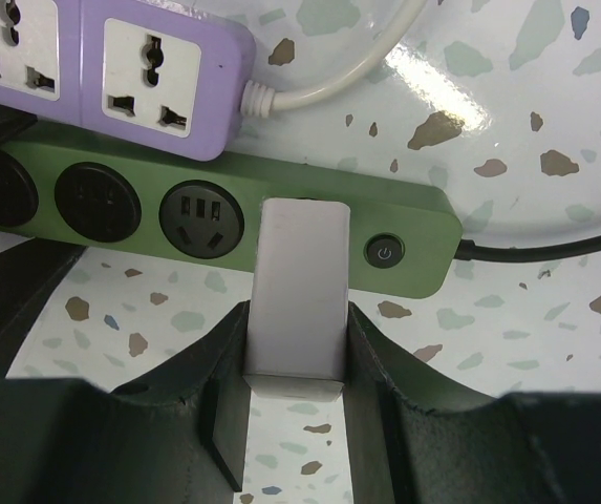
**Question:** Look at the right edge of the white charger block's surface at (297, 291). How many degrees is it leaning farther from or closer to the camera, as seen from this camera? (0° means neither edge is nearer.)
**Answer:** 0 deg

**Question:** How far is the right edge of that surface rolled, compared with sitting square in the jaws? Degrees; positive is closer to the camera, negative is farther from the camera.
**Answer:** 0

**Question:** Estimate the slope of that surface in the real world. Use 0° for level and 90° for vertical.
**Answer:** 54 deg

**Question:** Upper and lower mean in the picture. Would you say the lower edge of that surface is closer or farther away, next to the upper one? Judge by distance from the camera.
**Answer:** Closer

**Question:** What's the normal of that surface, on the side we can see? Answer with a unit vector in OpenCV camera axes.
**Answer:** x=0.00, y=-0.40, z=-0.92

